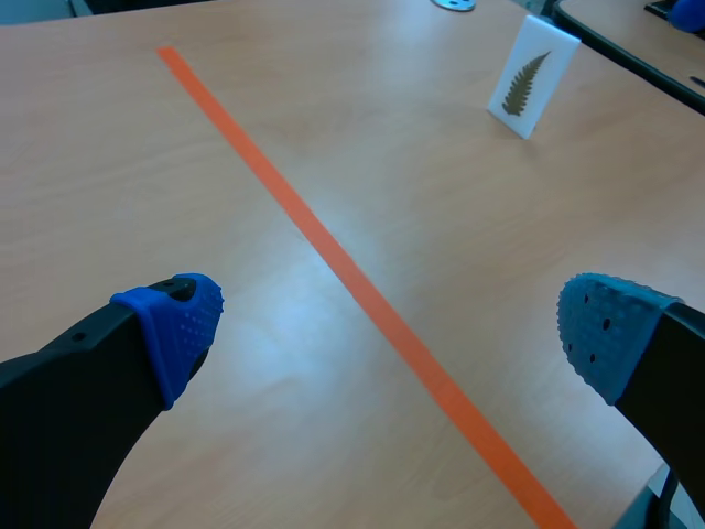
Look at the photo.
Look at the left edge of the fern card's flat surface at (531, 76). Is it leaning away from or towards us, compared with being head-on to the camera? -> Away from us.
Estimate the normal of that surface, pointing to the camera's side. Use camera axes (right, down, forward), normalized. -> x=-0.75, y=0.28, z=-0.59
